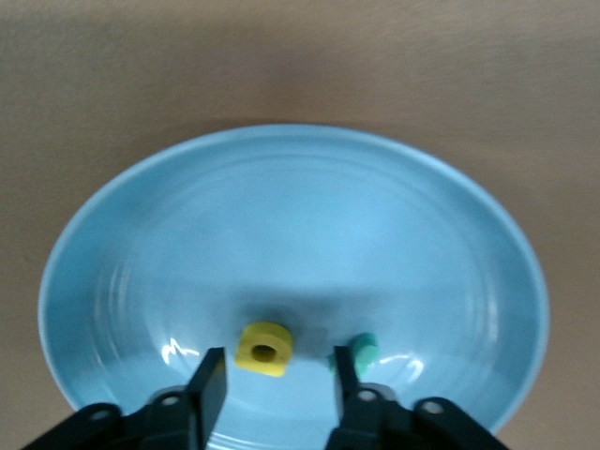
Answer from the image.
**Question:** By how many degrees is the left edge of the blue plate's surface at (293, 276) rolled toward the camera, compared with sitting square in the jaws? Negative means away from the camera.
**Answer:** -1

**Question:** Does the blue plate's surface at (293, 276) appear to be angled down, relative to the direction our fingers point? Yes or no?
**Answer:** Yes

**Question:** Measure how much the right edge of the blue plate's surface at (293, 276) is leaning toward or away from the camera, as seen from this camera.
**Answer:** Toward the camera by 2°

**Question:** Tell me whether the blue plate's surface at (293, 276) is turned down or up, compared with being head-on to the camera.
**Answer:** Down

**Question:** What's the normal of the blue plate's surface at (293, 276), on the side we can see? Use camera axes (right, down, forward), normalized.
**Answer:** (-0.01, 0.45, -0.90)

